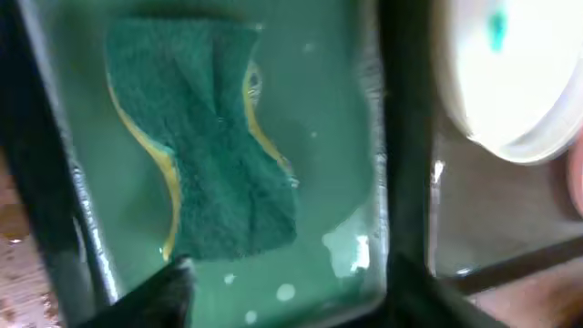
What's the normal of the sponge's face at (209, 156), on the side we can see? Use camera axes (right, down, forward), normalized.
x=0.26, y=0.13, z=-0.96
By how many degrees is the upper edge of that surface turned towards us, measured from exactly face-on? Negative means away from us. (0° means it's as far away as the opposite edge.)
6
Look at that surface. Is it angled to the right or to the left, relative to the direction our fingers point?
to the right
